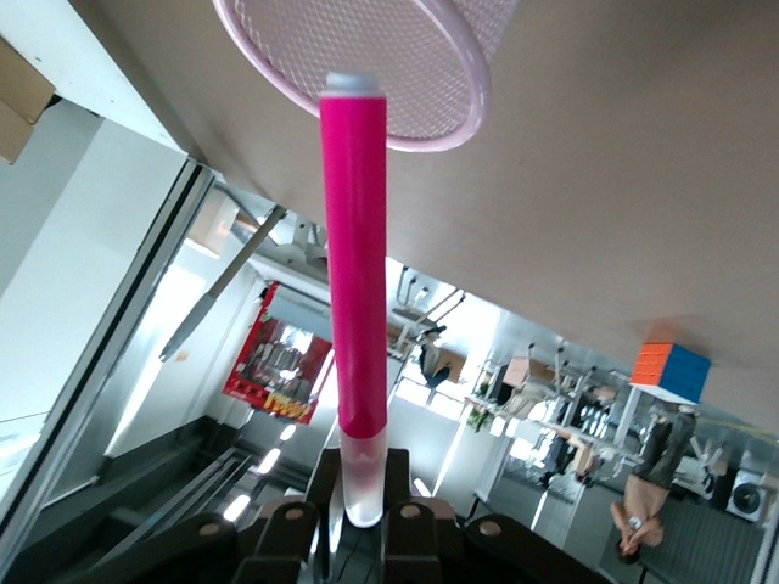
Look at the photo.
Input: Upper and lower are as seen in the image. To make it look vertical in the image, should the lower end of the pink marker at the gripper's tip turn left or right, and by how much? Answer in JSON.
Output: {"turn": "left", "degrees": 3}
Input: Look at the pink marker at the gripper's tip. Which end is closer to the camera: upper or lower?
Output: Upper
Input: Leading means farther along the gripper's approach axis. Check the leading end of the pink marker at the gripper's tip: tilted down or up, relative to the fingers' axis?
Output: Down
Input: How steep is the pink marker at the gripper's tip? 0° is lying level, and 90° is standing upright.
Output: 48 degrees
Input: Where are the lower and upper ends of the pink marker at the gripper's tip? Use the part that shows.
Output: [367, 528] and [347, 73]
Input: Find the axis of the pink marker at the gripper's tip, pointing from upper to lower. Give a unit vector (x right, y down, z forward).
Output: (0.01, 0.89, 0.45)
